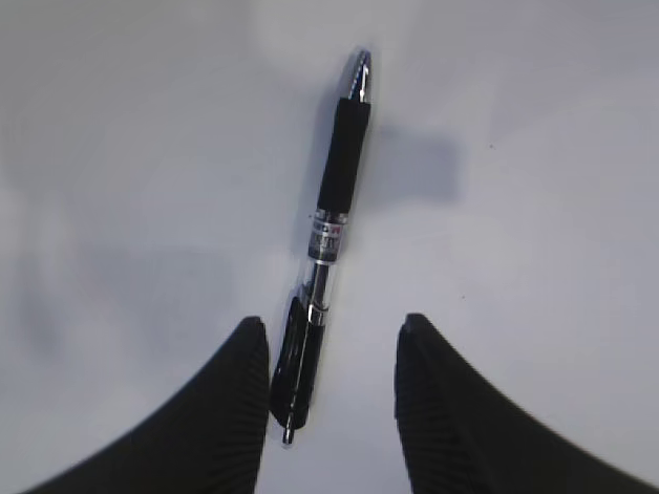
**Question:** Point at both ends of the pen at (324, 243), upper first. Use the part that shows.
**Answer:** (367, 51) and (280, 442)

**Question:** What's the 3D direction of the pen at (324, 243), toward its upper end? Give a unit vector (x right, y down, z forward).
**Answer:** (0.21, -0.93, -0.29)

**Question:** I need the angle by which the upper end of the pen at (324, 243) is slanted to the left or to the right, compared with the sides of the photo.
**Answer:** To the right by 13 deg.

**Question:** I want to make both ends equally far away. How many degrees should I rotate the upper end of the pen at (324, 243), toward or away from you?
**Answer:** Turn it away from me by 19 deg.

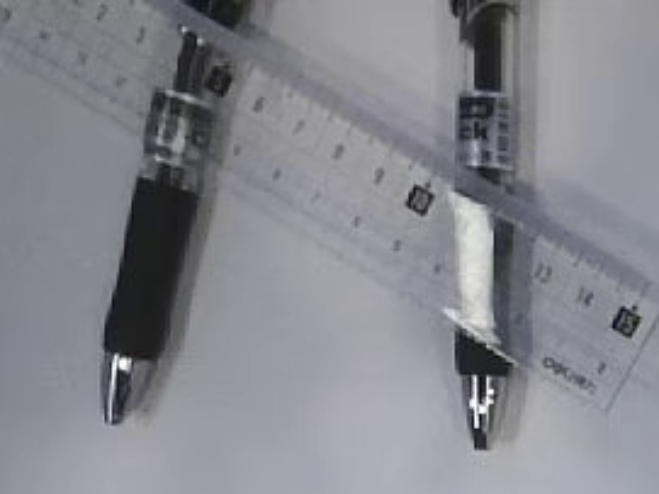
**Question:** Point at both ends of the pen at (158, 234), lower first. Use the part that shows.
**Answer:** (114, 425) and (203, 36)

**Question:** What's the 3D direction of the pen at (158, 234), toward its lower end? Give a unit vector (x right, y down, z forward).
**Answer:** (-0.27, 0.96, 0.02)

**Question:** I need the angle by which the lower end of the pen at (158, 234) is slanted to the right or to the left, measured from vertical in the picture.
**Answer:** To the left by 13 deg.

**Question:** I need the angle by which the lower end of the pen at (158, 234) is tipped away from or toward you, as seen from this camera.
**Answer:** Away from me by 3 deg.

